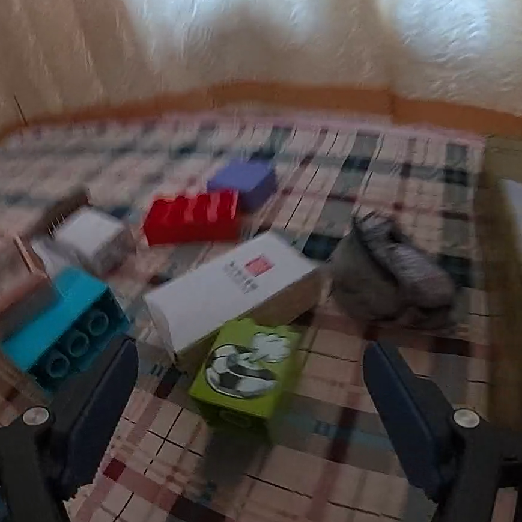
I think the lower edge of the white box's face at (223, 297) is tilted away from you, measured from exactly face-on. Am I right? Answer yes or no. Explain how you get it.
Normal (right, down, forward): (-0.11, -0.72, -0.69)
Result: no

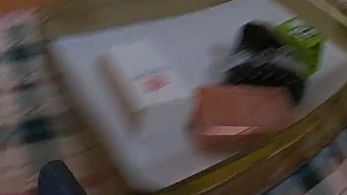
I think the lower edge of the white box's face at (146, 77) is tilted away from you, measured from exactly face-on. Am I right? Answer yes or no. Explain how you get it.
Normal (right, down, forward): (0.12, -0.79, -0.60)
Result: no

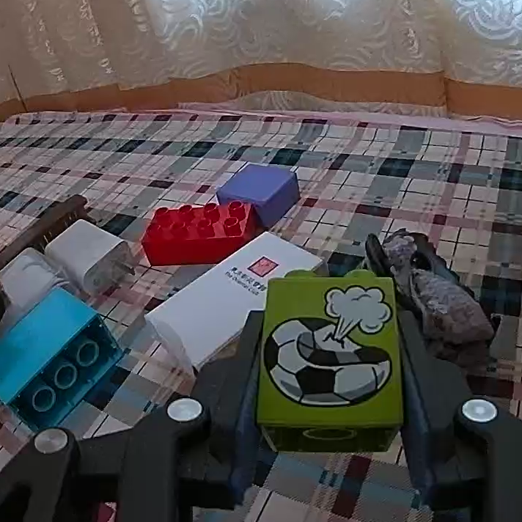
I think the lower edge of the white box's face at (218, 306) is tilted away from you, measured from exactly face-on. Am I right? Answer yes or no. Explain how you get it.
Normal (right, down, forward): (-0.16, -0.75, -0.64)
Result: no

